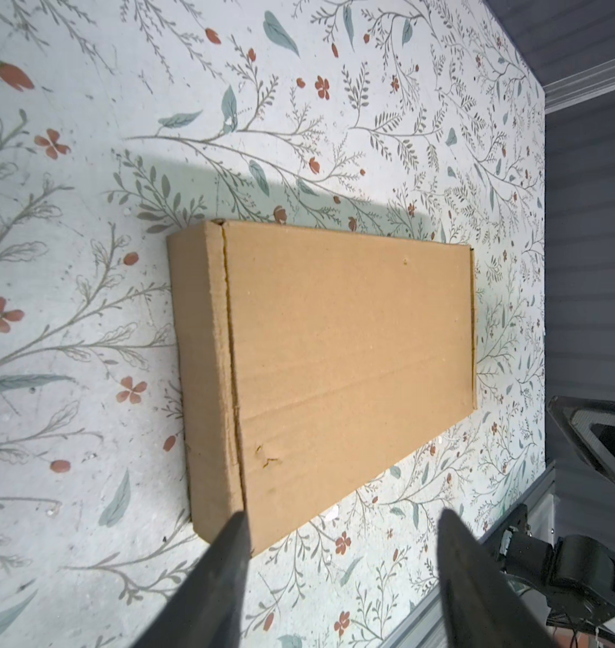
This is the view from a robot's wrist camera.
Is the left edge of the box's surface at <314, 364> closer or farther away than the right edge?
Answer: Closer.
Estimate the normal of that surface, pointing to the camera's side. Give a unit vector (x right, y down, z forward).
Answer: x=0.66, y=0.02, z=-0.75
